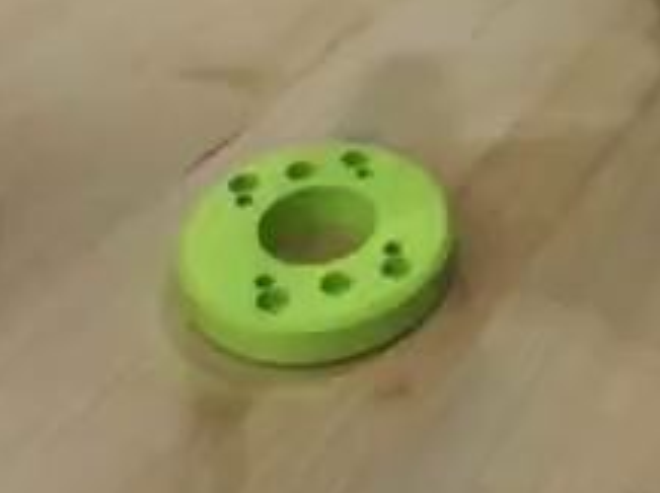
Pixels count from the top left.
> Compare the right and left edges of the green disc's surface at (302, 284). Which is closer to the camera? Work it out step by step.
Normal (right, down, forward): [-0.11, -0.71, -0.69]
Result: the right edge
